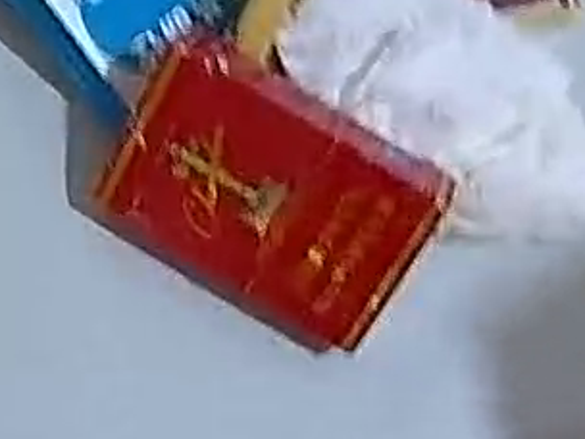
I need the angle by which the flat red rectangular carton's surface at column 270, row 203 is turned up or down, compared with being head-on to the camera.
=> down by 19°
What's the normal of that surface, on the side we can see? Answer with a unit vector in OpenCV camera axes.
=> [-0.20, 0.33, -0.92]
